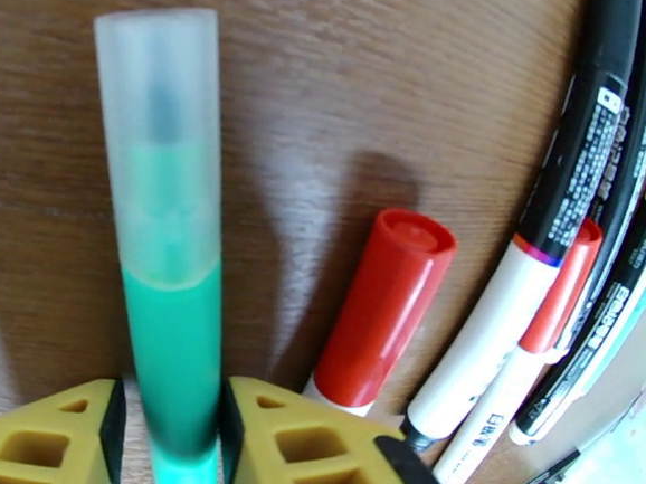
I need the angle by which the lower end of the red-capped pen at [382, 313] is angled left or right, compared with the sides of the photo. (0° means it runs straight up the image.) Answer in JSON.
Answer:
{"direction": "left", "degrees": 24}
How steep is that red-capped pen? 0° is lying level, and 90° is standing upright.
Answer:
3 degrees
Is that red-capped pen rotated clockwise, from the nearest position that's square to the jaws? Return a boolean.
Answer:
True
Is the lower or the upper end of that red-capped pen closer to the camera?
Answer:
Upper
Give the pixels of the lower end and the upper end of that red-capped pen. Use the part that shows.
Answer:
[335, 408] and [420, 213]
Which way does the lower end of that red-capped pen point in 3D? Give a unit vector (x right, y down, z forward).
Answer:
x=-0.27, y=0.88, z=0.39
